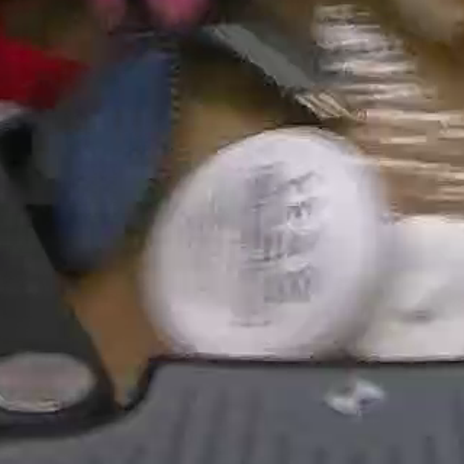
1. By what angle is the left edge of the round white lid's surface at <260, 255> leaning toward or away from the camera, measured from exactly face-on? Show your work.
Normal (right, down, forward): x=-0.41, y=-0.35, z=-0.84
Result: away by 24 deg
